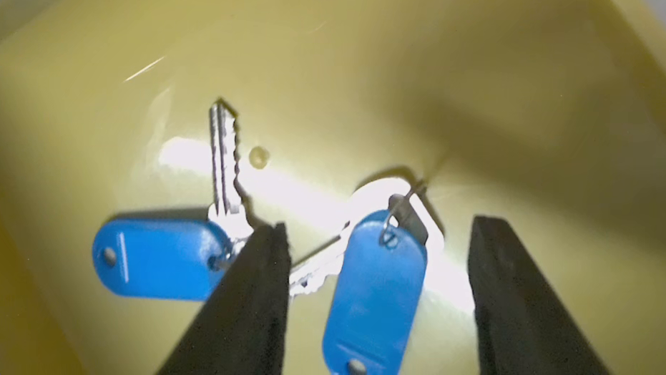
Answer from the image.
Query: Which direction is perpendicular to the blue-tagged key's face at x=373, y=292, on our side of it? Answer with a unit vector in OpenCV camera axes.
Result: (-0.22, 0.41, -0.89)
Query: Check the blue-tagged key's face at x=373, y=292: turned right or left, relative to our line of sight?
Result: left
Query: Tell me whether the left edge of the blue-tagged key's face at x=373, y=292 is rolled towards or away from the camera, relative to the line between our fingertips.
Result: away
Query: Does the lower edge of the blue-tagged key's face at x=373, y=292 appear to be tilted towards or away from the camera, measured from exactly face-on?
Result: away
